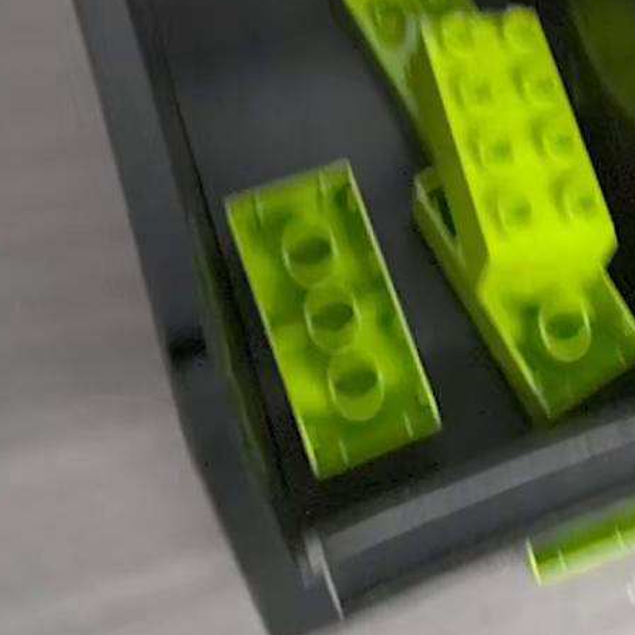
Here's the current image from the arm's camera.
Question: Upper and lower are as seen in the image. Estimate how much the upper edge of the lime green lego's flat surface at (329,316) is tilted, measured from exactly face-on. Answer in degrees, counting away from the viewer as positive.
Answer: 12

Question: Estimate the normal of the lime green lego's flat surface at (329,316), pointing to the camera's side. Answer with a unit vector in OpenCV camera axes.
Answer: x=-0.05, y=-0.20, z=-0.98

